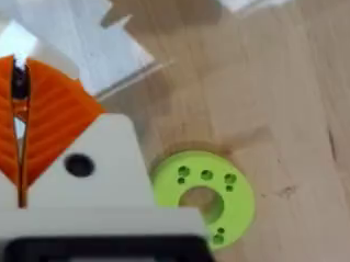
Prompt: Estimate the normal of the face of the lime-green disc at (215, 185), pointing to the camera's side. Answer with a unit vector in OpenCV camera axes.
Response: (0.24, 0.29, -0.93)

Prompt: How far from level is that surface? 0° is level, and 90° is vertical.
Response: 2 degrees

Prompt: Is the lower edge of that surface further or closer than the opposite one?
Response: Further

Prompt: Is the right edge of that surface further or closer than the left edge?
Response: Further

